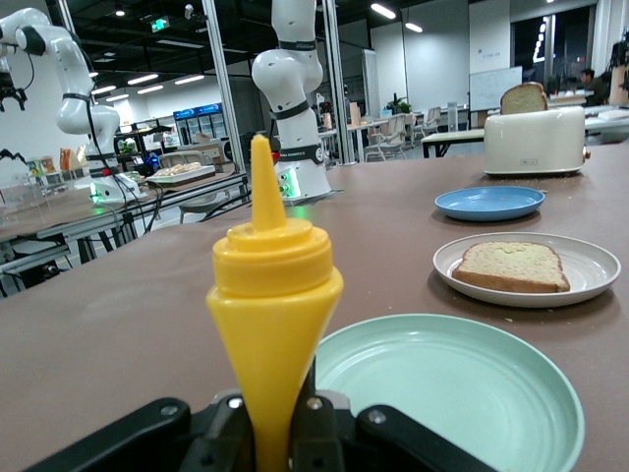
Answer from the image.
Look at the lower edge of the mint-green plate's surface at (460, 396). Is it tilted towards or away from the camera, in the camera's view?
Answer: Towards.
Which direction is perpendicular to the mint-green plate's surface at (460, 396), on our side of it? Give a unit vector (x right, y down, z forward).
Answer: [-0.15, -0.94, -0.31]
